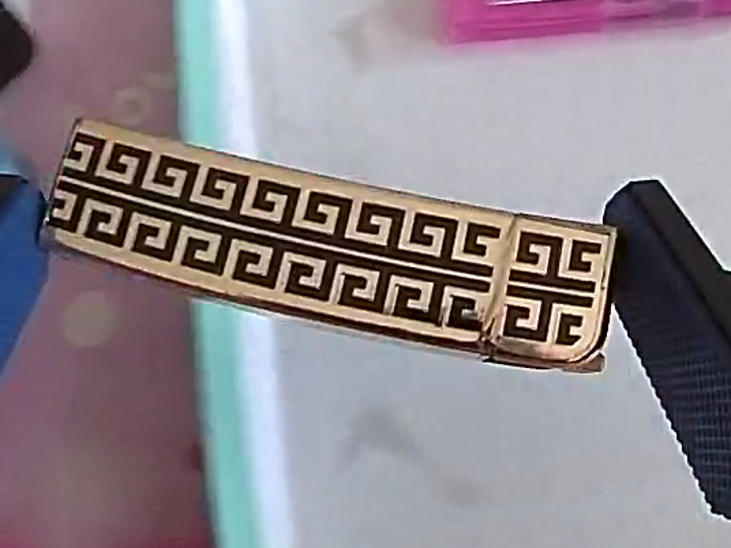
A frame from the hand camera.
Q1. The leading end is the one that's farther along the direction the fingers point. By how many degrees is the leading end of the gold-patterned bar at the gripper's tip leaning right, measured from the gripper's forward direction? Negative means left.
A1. -74

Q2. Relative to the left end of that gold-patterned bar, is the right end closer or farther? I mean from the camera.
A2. closer

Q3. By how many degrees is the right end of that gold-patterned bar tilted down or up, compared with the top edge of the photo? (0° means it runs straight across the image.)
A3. 12° down

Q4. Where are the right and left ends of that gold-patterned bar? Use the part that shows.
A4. (615, 307) and (51, 183)

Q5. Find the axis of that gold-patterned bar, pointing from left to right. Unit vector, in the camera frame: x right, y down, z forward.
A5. (0.97, 0.22, -0.12)

